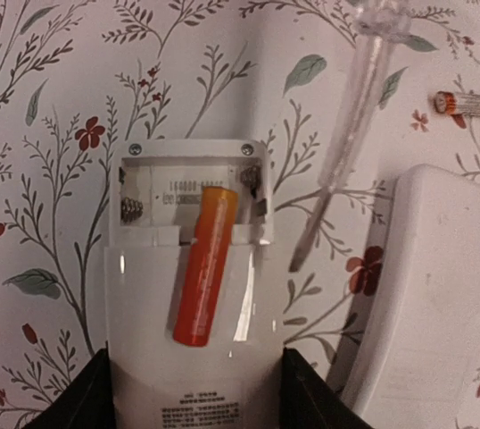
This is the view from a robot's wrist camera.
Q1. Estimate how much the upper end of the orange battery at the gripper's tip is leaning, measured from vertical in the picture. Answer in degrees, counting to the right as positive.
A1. 12

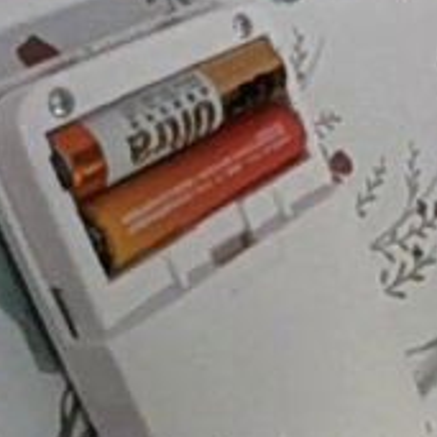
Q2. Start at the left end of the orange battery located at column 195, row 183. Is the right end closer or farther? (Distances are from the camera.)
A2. farther

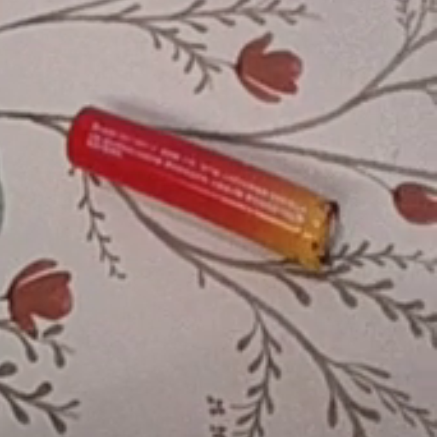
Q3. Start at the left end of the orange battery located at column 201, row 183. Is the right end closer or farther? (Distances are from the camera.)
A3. closer

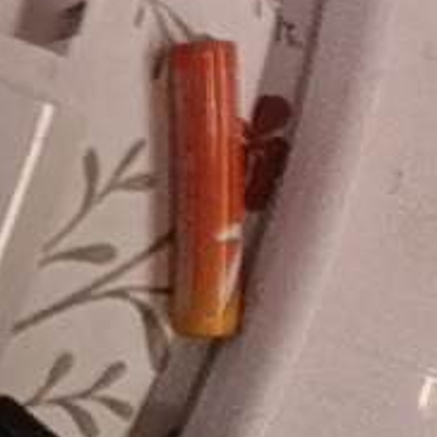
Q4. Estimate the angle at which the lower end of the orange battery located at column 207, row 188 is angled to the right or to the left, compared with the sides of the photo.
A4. 1° to the right

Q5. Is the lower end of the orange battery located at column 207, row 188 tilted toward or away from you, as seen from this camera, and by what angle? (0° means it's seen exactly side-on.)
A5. 2° away from me

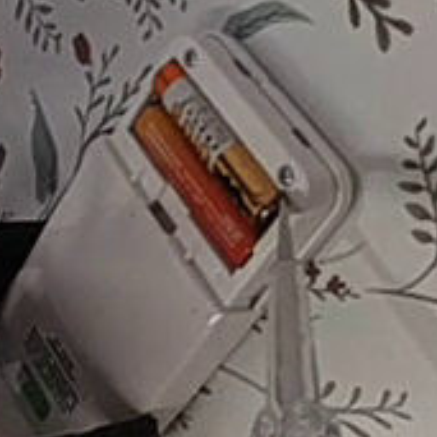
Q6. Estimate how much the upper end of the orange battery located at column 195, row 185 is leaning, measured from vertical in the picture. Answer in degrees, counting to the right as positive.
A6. -37

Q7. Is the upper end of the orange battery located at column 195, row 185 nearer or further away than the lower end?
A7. further away

